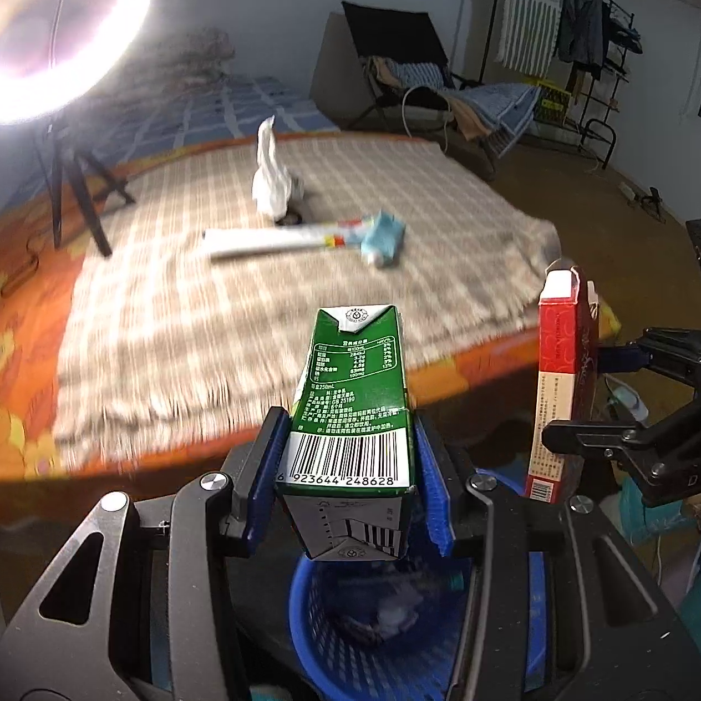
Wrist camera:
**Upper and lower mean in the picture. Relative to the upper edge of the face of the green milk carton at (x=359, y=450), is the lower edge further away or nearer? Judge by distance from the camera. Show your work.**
Normal (right, down, forward): (-0.09, -0.77, -0.63)
Result: Nearer

